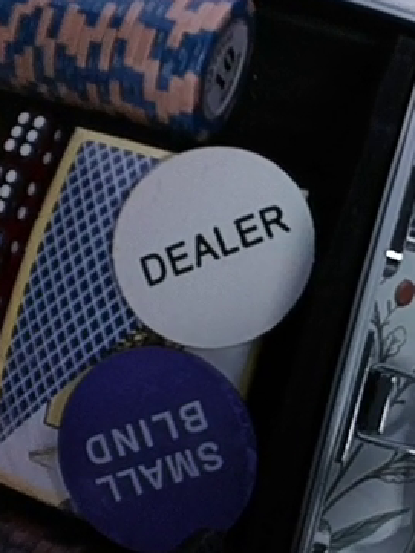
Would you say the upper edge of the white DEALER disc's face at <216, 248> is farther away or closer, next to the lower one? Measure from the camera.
farther away
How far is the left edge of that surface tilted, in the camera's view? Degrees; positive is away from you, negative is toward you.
8
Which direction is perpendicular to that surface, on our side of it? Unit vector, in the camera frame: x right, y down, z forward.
(-0.15, -0.19, -0.97)
